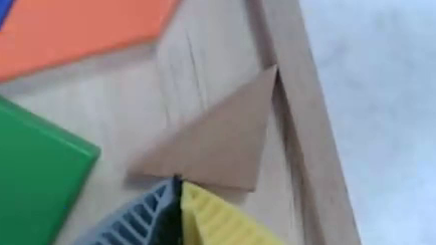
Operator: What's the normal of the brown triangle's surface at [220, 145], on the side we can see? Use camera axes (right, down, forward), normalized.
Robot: [0.05, 0.08, -1.00]
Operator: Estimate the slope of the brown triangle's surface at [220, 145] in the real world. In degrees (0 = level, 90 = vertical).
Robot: 2°.
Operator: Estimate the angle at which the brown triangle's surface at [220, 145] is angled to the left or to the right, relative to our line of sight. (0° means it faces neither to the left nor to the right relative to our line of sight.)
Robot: 3° to the right.
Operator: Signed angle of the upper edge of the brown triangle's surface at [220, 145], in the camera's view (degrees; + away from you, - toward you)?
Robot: -7
